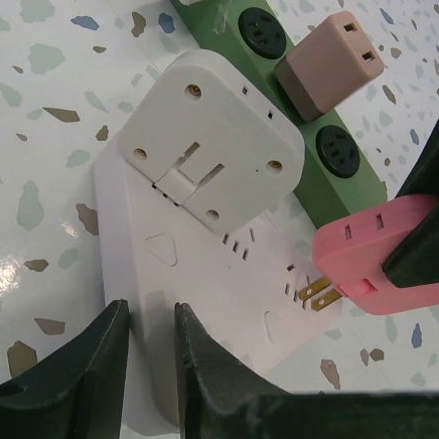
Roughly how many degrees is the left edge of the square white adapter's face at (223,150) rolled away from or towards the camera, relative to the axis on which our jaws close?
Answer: away by 18 degrees
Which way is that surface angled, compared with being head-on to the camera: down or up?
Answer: down
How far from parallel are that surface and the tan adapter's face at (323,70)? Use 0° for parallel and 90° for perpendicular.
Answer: 25 degrees
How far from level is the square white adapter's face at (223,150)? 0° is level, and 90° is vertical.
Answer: 76 degrees
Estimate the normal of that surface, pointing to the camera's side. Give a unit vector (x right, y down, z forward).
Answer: [-0.22, 0.66, -0.72]
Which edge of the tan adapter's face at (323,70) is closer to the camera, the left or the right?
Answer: right
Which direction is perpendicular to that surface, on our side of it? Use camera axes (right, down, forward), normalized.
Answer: [-0.59, 0.44, -0.68]
